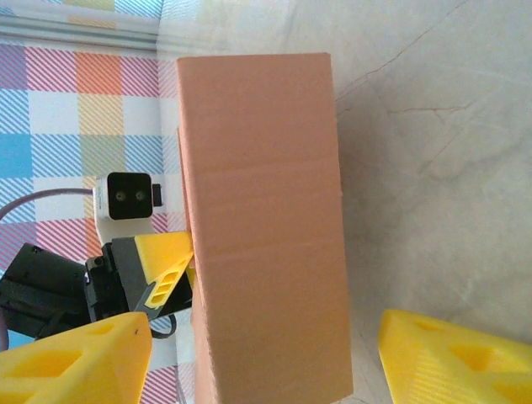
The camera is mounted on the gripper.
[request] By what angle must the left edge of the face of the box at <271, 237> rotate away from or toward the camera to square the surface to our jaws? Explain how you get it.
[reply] Normal (right, down, forward): (0.23, 0.07, -0.97)
Line between the fingertips: (1.00, -0.01, 0.01)
Result: turn it 13° away from the camera
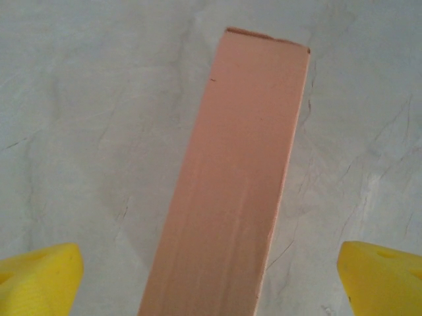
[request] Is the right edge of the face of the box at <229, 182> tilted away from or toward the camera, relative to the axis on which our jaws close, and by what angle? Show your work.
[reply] Normal (right, down, forward): (-0.04, -0.24, -0.97)
Line between the fingertips: (1.00, -0.01, 0.01)
Result: 3° toward
